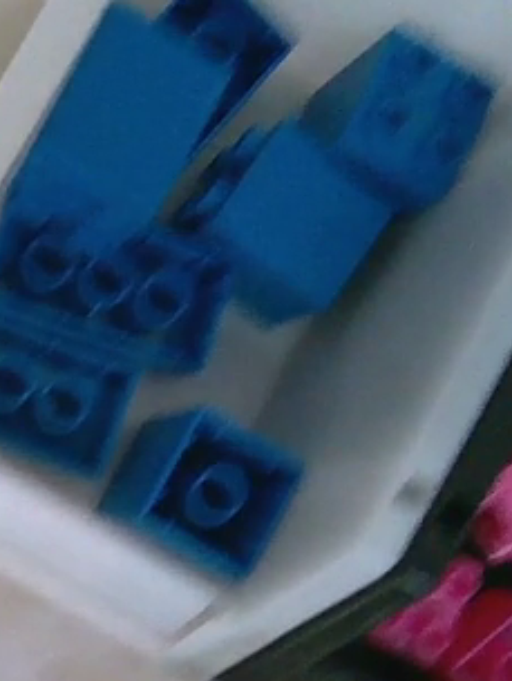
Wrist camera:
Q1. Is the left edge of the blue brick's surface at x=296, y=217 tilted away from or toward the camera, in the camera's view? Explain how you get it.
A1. Normal (right, down, forward): (0.43, -0.13, -0.89)
Result: Toward.

